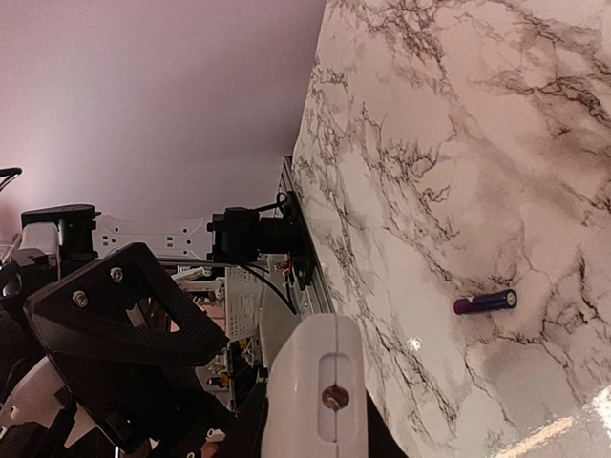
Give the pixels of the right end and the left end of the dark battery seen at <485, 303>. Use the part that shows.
<517, 297> and <453, 308>
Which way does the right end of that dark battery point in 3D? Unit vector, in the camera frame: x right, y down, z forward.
x=0.39, y=-0.29, z=-0.88
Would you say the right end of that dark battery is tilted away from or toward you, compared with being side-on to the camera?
toward me
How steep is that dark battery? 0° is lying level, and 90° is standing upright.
7°
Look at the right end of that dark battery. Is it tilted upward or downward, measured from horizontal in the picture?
upward
